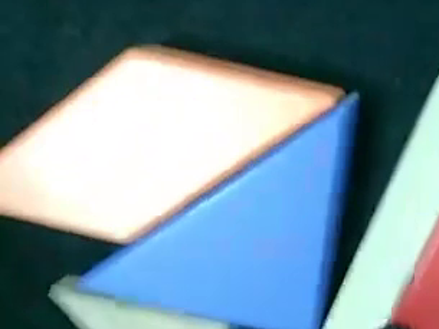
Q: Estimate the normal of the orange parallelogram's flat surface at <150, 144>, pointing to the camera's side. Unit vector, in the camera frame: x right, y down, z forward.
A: [-0.36, 0.31, -0.88]
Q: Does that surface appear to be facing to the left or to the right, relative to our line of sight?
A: Left.
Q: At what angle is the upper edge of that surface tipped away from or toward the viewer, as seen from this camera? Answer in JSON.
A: {"direction": "toward", "degrees": 19}
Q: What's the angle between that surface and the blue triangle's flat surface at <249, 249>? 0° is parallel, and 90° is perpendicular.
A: 1 degree.
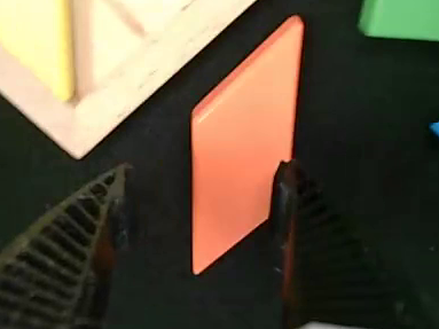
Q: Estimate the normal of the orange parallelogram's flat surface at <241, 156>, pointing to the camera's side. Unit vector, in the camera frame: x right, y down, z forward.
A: [0.13, 0.52, -0.84]
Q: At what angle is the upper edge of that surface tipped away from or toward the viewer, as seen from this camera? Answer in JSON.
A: {"direction": "toward", "degrees": 31}
